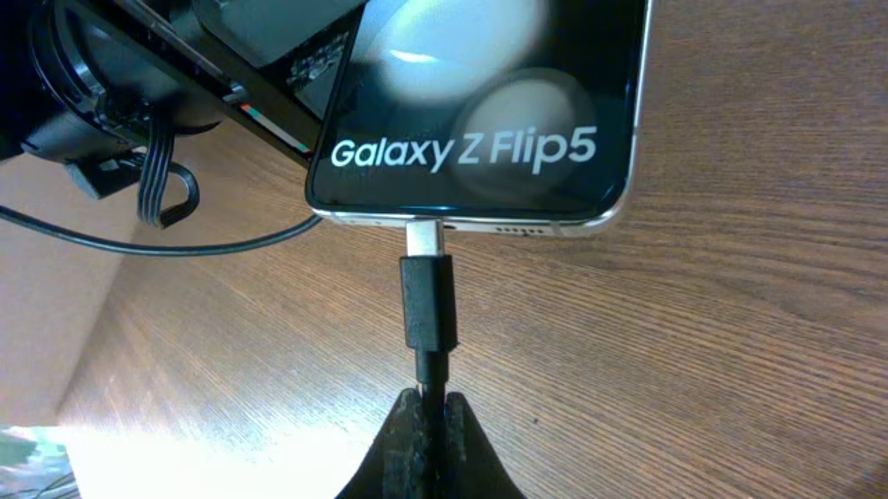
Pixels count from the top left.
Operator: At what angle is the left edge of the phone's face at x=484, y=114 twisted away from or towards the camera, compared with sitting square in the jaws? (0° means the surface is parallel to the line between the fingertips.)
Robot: Away by 26°
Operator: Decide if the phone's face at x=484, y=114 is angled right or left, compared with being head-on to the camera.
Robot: Left
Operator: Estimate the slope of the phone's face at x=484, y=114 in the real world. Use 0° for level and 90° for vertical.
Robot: 13°
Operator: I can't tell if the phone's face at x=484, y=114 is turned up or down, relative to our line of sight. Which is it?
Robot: Up
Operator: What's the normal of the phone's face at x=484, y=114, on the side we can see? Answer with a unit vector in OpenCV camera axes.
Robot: [-0.43, -0.24, -0.87]
